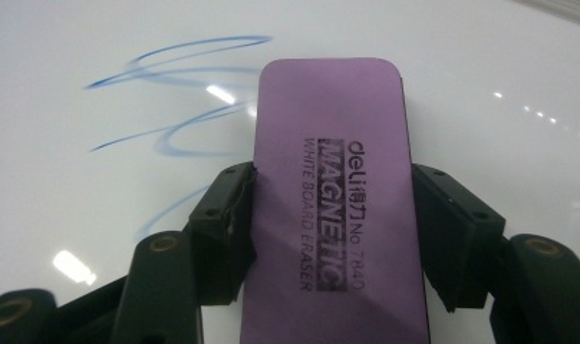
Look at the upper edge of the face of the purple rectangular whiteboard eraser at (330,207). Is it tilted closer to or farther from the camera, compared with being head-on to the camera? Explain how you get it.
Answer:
Normal (right, down, forward): [-0.09, -0.27, -0.96]
Result: Farther from the camera.
